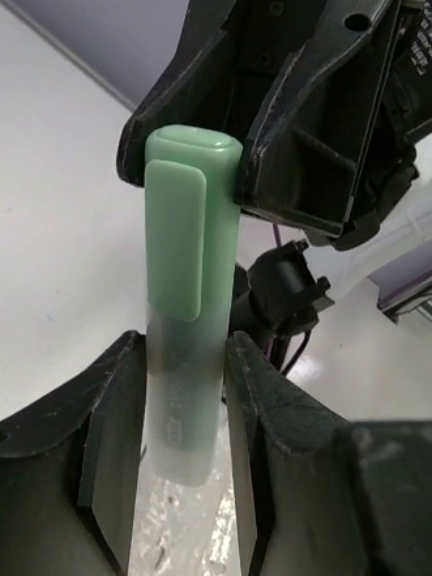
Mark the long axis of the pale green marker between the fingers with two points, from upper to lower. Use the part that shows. x=198, y=126 and x=179, y=485
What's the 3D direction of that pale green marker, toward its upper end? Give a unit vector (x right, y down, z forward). x=0.07, y=-0.81, z=-0.58
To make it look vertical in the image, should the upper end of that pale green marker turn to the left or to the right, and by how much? turn it left by 3°
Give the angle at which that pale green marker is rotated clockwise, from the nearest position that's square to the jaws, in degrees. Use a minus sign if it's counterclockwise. 4
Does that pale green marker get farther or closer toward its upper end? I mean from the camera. closer
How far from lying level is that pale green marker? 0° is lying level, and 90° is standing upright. 54°
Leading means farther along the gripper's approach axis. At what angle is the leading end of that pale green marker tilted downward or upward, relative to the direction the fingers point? up by 74°
